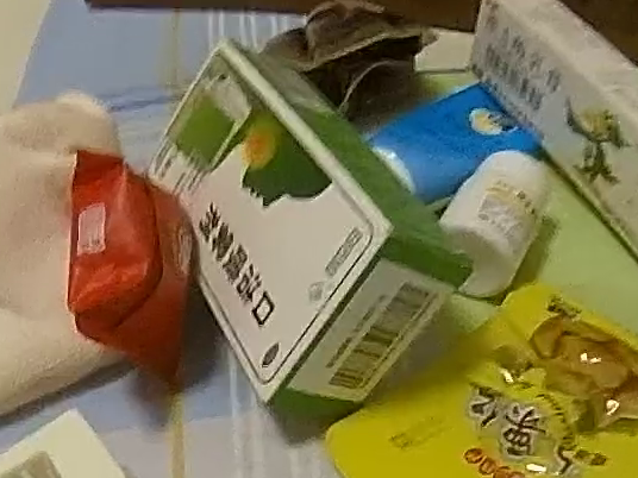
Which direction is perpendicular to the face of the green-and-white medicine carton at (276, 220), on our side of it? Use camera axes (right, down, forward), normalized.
x=-0.73, y=-0.27, z=-0.63
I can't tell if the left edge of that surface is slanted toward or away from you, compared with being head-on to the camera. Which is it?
Away from me
